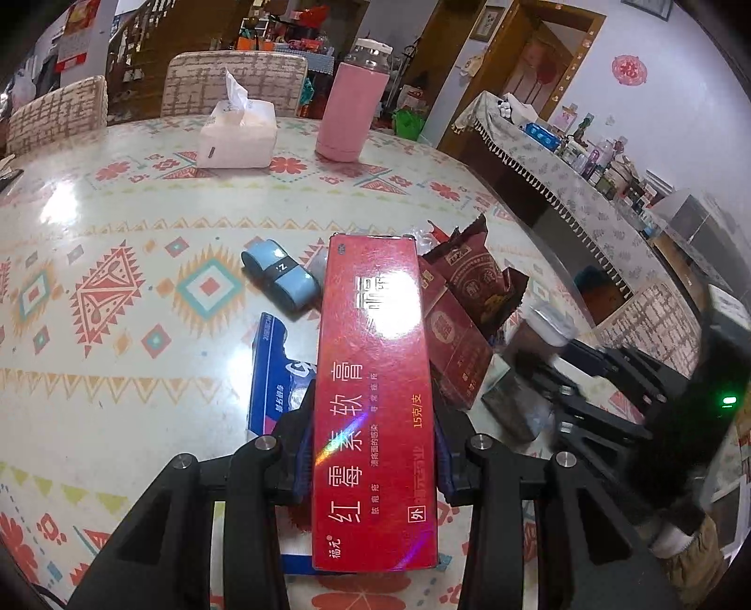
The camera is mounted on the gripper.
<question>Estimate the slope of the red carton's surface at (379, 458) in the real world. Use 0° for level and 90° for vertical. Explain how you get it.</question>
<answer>Normal (right, down, forward): x=0.07, y=-0.57, z=-0.82
Up: x=0.32, y=-0.61, z=-0.72
Result: 16°</answer>
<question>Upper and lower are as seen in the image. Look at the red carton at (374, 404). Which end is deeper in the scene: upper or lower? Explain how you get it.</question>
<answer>Ends: upper (368, 234); lower (380, 571)
Axis, lower to upper (right, down, forward): x=-0.04, y=-0.83, z=0.55
Result: The upper end</answer>
